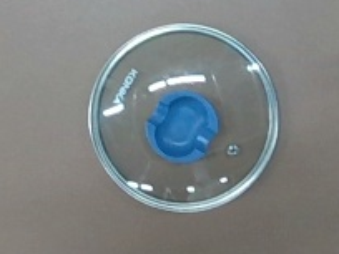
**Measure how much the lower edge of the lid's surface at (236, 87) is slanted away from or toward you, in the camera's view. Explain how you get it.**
Normal (right, down, forward): x=-0.05, y=0.16, z=-0.99
Result: Away by 6°

